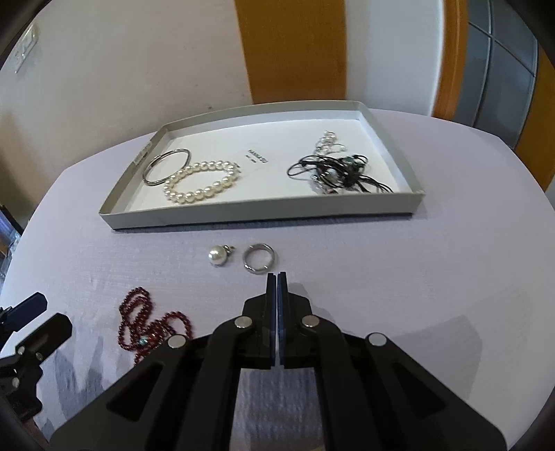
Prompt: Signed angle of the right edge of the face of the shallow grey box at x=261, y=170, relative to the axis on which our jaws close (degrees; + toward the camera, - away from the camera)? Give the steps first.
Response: Normal (right, down, forward): (-0.10, -0.62, -0.78)
Line between the fingertips: (1.00, 0.00, 0.00)
Result: 6

